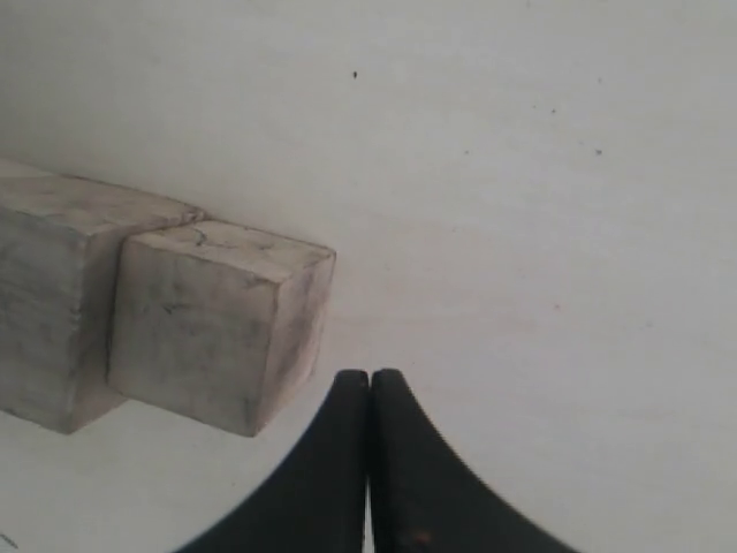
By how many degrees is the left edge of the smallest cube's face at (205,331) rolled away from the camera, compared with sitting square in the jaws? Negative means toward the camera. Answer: 18
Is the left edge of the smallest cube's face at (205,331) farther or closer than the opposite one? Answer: farther
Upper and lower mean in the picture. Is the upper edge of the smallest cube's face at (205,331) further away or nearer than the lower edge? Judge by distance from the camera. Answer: nearer
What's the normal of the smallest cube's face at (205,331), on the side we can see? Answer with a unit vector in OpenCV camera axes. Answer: x=-0.28, y=0.18, z=-0.94
